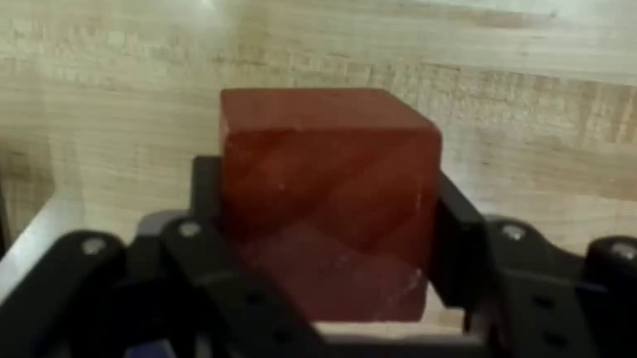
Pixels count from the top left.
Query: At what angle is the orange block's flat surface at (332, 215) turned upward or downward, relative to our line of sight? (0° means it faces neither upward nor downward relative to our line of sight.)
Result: Downward by 19 deg
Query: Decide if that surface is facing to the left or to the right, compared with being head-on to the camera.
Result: To the right
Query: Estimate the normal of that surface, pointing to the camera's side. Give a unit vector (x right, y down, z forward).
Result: x=0.18, y=0.26, z=-0.95
